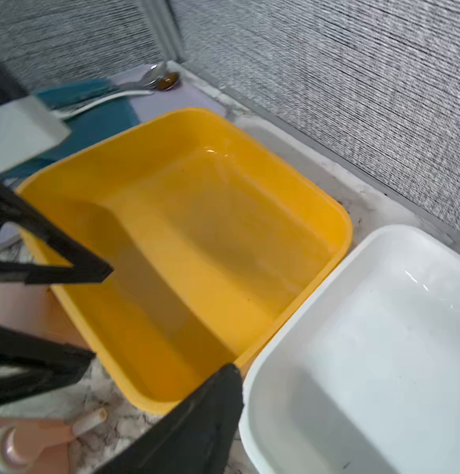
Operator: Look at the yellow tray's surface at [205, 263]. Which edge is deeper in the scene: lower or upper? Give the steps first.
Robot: Normal (right, down, forward): (-0.33, -0.54, -0.78)
Result: The upper edge.
